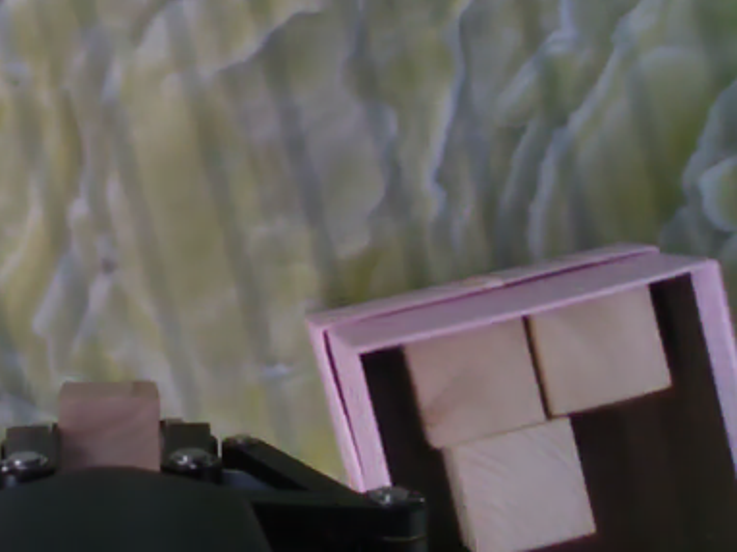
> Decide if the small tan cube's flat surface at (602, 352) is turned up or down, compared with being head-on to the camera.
Down.
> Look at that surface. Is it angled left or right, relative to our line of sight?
Right.
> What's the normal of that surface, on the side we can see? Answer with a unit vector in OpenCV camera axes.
[0.25, 0.14, -0.96]
